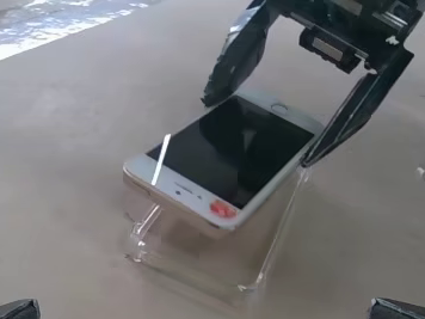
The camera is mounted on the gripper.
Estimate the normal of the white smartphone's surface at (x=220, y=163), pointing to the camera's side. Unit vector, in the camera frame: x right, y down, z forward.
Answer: (0.23, -0.82, -0.52)
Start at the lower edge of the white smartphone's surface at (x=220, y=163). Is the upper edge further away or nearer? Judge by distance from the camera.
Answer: further away
